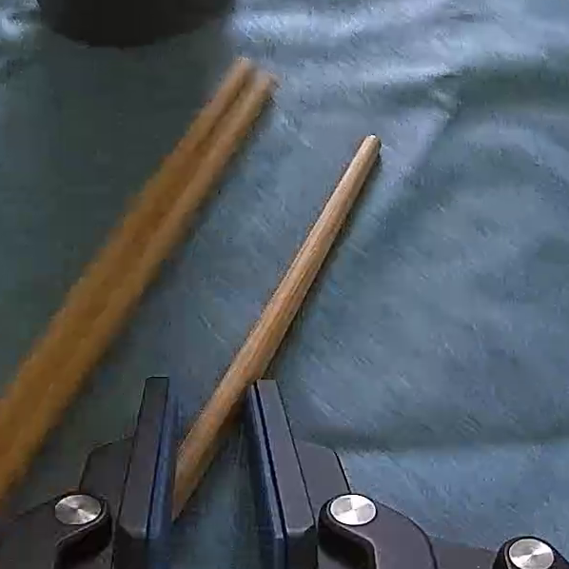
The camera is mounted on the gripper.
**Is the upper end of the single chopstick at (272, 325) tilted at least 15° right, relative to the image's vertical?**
yep

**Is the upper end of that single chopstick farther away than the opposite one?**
yep

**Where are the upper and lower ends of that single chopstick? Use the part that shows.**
(376, 137) and (160, 508)

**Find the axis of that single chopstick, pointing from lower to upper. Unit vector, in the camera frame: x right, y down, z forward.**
(0.47, -0.80, 0.38)

